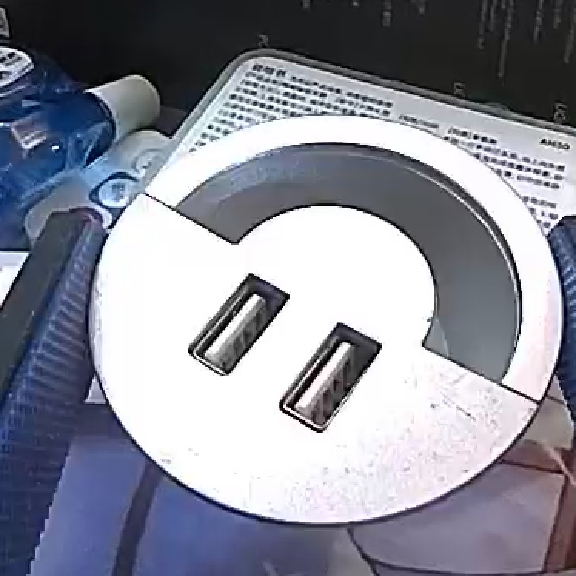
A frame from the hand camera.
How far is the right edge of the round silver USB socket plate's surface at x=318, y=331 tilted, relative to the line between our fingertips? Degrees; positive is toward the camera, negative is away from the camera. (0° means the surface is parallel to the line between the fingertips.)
0

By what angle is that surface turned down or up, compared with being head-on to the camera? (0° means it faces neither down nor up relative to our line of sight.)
up by 29°

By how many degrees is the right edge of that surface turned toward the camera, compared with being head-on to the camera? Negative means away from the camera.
0

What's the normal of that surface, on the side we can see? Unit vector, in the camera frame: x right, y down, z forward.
x=-0.03, y=-0.52, z=-0.85

